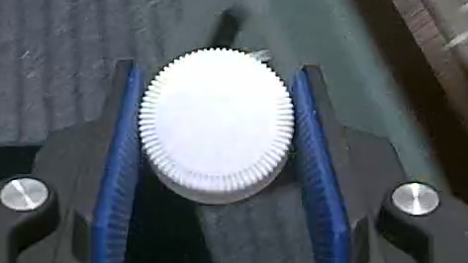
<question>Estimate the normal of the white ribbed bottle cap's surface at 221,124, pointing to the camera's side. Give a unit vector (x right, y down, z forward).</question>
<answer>x=-0.04, y=-0.40, z=-0.92</answer>
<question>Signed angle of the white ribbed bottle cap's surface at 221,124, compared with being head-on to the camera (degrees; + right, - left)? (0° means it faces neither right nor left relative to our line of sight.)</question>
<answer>-4</answer>
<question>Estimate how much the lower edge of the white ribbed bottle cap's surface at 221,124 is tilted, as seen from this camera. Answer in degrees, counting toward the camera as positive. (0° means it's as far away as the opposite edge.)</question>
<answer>24</answer>
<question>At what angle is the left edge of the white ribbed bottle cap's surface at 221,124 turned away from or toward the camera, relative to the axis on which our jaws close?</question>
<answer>5 degrees away</answer>
